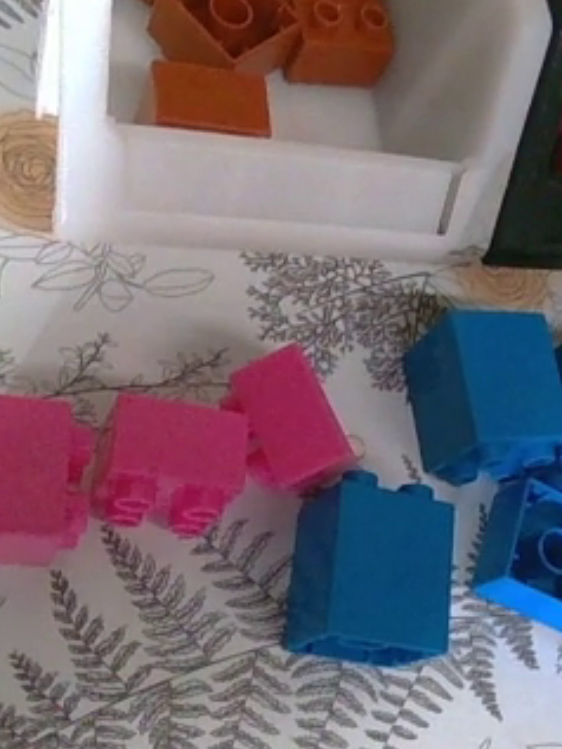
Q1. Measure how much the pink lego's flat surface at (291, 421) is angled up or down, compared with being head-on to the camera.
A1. Up by 11 degrees

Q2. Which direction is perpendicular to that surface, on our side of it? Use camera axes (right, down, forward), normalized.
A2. x=-0.10, y=-0.24, z=-0.97

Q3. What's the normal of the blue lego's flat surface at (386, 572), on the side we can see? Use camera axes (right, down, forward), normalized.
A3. x=0.30, y=-0.39, z=-0.87

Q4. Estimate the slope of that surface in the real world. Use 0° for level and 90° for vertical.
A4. 1 degree

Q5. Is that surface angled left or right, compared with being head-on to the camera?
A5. Right

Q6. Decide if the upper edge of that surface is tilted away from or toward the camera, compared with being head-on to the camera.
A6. Away

